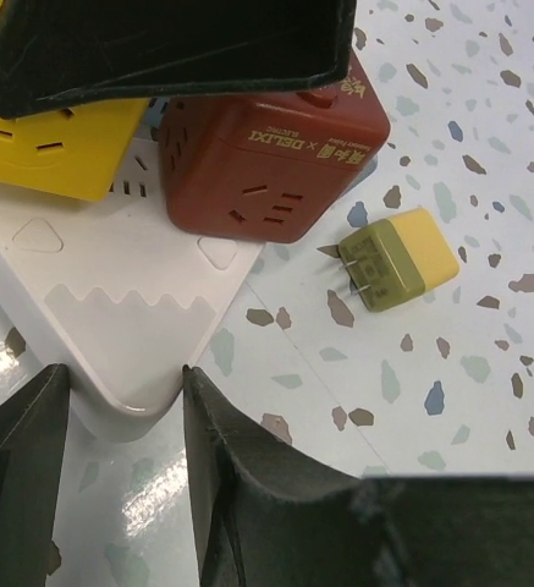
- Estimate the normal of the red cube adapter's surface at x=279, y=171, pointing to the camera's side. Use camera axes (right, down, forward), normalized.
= x=0.15, y=0.85, z=-0.50
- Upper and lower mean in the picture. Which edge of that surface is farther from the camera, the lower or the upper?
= Lower
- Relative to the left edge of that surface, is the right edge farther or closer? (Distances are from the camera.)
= Farther
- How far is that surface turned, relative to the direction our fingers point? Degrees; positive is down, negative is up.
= 10
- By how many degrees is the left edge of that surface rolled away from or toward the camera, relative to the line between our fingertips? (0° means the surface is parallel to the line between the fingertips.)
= Toward by 1 deg
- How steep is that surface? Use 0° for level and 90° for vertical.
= 78 deg
